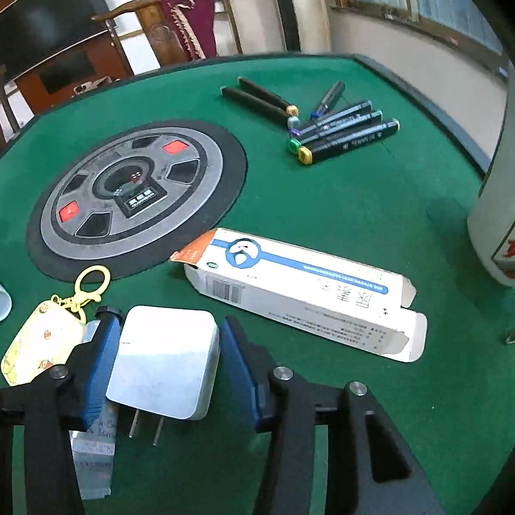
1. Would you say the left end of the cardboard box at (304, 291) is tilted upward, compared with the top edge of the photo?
yes
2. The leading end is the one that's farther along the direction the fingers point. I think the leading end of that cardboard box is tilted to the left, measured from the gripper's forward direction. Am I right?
yes
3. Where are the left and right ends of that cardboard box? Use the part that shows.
(174, 245) and (428, 337)
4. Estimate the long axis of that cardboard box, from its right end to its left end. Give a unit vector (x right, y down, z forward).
(-0.93, -0.30, 0.22)
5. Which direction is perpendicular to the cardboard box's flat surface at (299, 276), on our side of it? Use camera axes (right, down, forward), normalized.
(-0.03, -0.56, -0.83)
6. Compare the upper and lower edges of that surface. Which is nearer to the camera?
the lower edge
